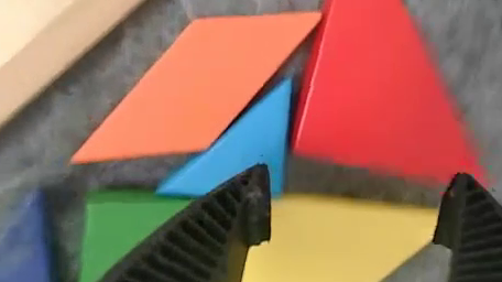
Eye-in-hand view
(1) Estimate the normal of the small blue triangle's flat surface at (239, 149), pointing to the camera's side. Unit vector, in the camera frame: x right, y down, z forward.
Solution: [0.14, 0.27, -0.95]
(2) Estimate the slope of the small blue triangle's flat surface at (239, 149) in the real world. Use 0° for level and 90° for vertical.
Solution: 3 degrees
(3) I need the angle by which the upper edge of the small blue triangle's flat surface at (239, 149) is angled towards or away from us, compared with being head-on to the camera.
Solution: Towards us by 17 degrees
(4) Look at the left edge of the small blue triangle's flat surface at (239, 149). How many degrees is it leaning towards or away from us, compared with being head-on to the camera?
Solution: Towards us by 7 degrees
